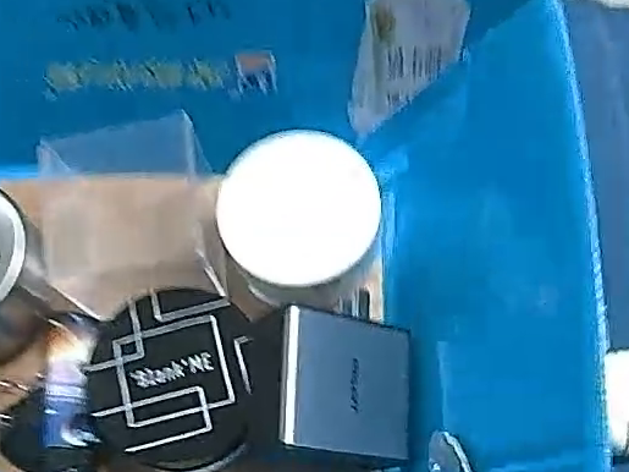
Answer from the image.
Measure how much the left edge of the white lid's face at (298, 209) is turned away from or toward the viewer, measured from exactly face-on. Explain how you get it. Normal (right, down, forward): x=-0.05, y=-0.37, z=-0.93
Result: 4° away.
